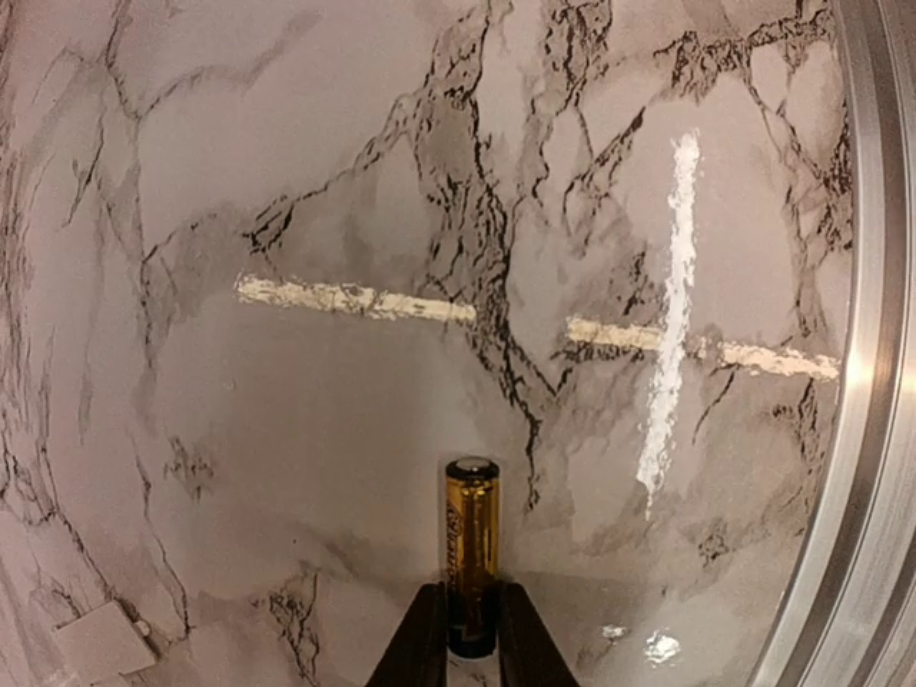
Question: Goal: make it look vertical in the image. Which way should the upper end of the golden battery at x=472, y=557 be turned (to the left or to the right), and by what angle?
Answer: 0°

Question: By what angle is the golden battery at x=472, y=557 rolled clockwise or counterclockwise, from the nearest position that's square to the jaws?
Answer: 1° CW

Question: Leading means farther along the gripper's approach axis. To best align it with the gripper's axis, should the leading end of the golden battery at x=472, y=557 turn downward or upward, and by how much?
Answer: Turn it 67° down

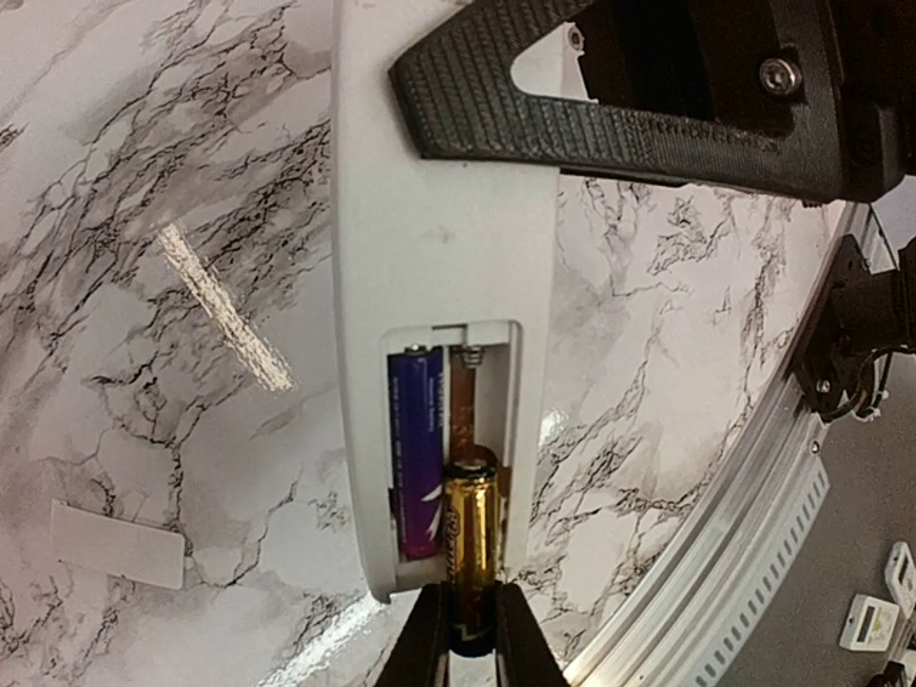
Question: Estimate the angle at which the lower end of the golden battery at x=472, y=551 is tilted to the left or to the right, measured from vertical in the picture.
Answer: 0°

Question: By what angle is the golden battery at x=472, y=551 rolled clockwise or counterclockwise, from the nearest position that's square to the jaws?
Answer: 1° CW

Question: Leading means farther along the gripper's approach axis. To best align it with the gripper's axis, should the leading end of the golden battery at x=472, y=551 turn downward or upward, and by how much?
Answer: Turn it 74° down

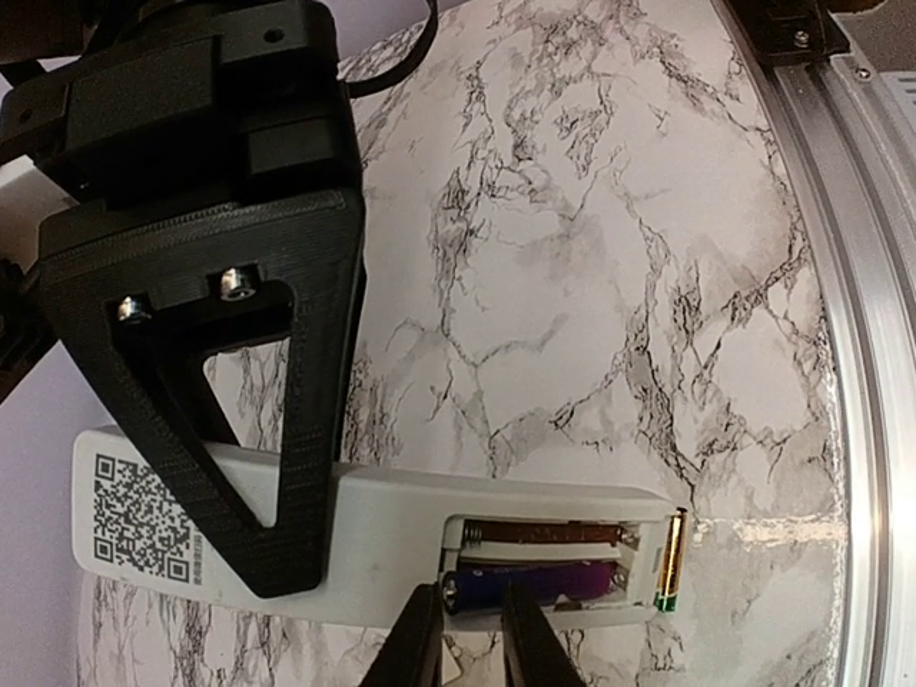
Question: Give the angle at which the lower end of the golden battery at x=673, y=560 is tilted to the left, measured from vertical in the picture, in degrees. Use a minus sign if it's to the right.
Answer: 8

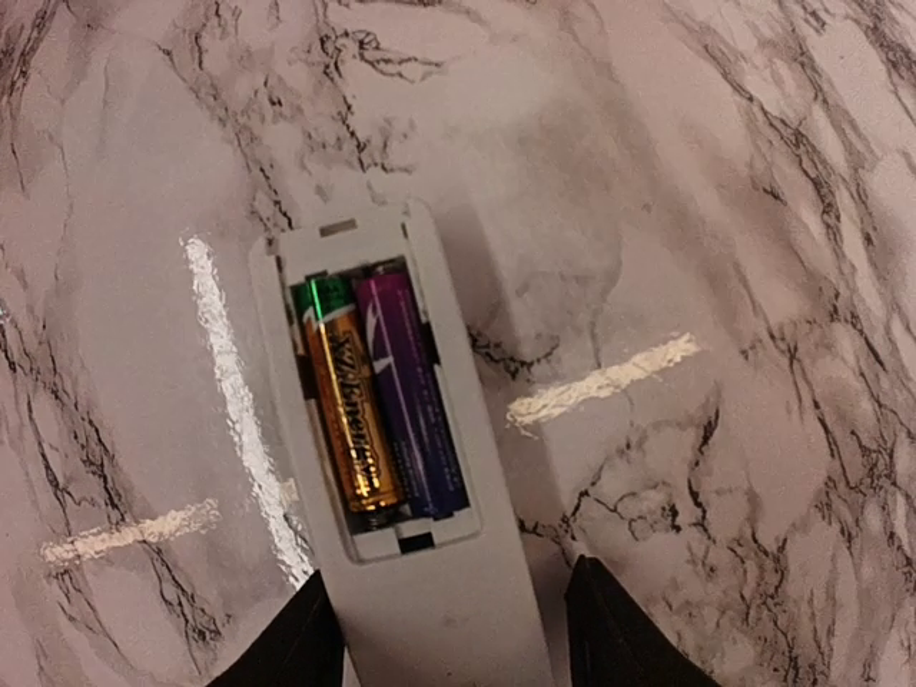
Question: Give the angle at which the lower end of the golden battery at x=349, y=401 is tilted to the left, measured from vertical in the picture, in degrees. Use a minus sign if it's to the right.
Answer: -13

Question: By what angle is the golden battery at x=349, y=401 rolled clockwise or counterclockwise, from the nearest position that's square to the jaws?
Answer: 17° CCW

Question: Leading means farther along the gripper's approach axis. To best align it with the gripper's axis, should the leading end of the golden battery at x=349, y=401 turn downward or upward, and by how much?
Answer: Turn it 55° down

